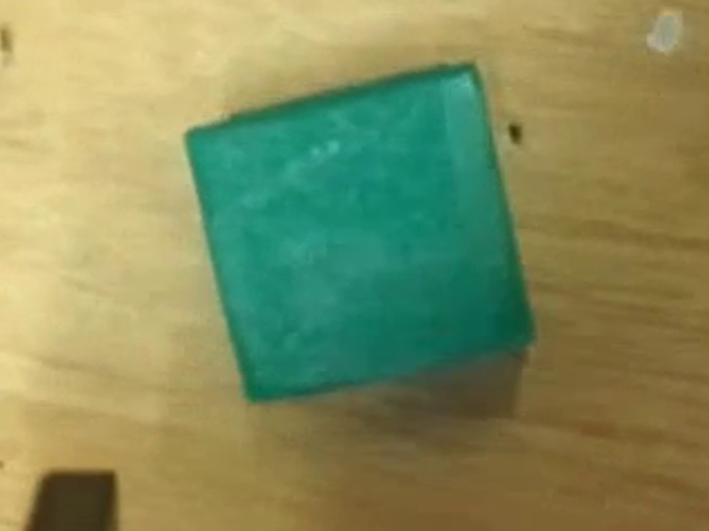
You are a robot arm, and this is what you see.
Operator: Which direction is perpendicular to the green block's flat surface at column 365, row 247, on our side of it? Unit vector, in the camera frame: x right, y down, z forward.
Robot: x=-0.08, y=0.06, z=-0.99
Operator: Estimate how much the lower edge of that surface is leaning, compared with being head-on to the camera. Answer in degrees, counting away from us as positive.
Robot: 3
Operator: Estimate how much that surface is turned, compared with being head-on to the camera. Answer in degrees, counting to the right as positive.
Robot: -4
